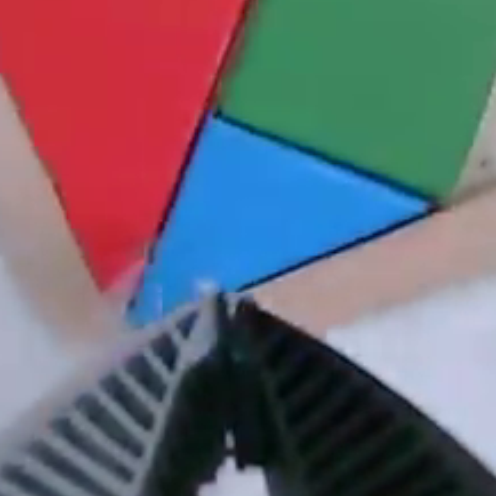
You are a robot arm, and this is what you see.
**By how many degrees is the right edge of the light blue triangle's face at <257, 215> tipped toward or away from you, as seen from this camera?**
3 degrees toward me

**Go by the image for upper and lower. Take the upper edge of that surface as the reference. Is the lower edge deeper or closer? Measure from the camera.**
deeper

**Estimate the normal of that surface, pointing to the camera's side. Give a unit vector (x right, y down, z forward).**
[-0.06, 0.18, -0.98]

